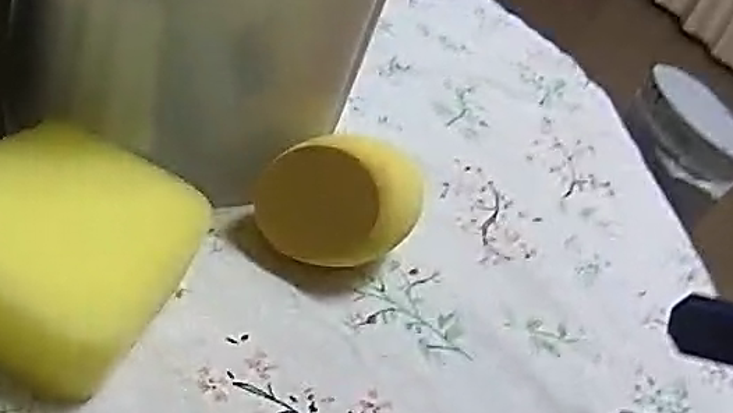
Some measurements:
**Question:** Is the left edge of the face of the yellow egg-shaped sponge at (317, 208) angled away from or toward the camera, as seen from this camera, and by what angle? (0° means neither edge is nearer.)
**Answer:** 7° away from the camera

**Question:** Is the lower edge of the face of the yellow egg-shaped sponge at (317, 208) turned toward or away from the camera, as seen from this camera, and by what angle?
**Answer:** 4° away from the camera

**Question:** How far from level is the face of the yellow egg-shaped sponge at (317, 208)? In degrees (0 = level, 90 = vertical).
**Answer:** 63°

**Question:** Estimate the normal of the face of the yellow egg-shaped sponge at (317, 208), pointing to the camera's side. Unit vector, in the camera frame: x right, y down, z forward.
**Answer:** [-0.07, 0.06, -1.00]

